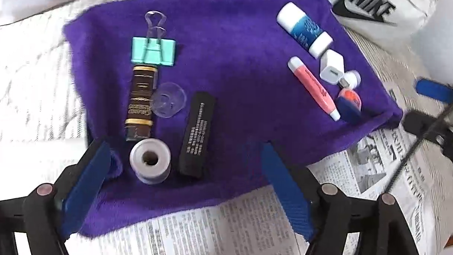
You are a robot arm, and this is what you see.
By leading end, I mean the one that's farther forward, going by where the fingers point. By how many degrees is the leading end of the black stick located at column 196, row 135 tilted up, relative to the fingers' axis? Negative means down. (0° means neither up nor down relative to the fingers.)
40
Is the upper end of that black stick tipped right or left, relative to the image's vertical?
right
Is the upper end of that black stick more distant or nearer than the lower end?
more distant
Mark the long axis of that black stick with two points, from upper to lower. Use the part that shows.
column 205, row 92 and column 188, row 177
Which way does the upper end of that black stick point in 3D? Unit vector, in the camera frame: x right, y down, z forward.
x=0.11, y=-0.90, z=0.41
